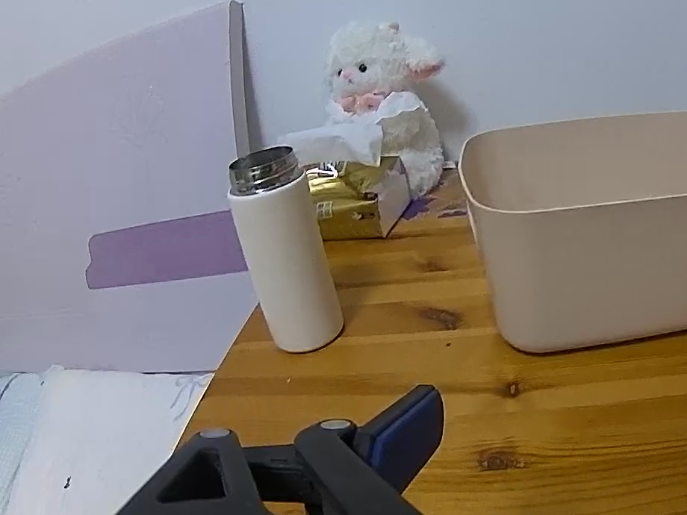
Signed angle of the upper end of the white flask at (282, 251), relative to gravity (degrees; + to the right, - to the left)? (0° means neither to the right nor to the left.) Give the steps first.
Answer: Ends: upper (256, 151); lower (316, 348)
Axis, lower to upper (right, down, forward): x=-0.24, y=-0.87, z=-0.43
Up: x=-0.23, y=-0.88, z=-0.42
Result: -1
